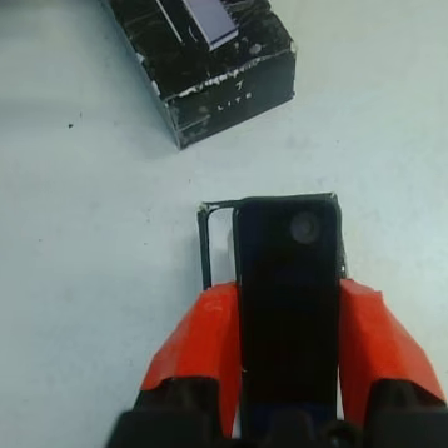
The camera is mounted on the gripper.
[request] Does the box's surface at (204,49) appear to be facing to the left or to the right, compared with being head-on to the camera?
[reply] to the left
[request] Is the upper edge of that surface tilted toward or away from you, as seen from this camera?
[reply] away from me
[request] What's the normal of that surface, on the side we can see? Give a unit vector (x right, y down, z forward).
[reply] [-0.09, -0.40, -0.91]
